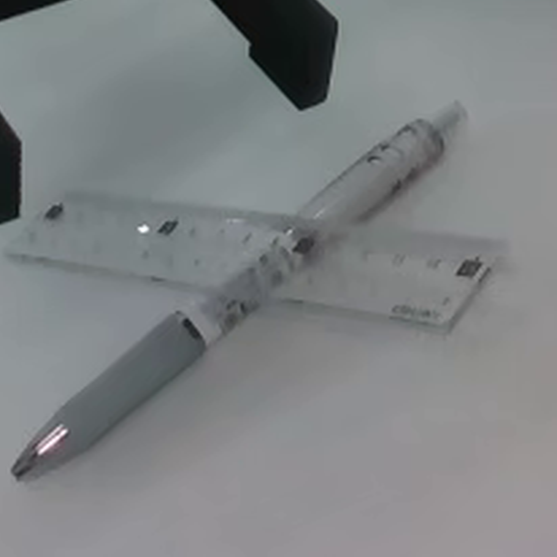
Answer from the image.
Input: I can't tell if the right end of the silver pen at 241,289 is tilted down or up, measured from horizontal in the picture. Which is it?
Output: Up.
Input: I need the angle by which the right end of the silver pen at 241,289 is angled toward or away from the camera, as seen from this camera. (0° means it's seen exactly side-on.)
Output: 15 degrees away from the camera.
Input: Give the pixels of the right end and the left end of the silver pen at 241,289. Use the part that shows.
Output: 461,107 and 16,479
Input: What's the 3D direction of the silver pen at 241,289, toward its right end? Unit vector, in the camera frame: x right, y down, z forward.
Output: (0.74, -0.61, 0.27)
